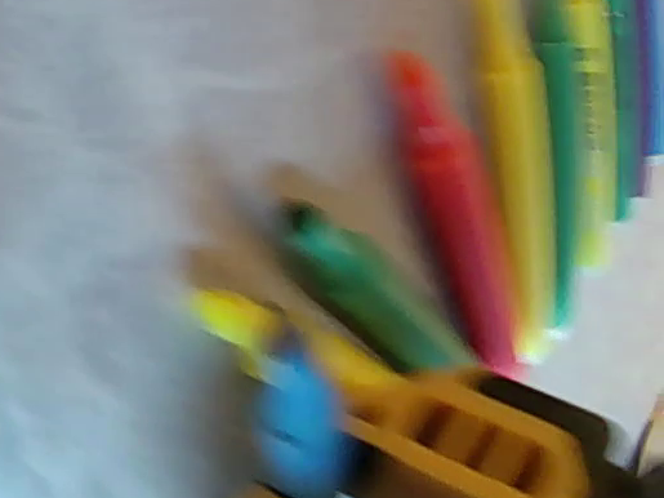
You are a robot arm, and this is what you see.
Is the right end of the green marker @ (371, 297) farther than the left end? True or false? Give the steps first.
Ends: right (463, 375); left (274, 220)
Axis, left to right (right, down, forward): x=0.54, y=0.41, z=0.74
Result: True
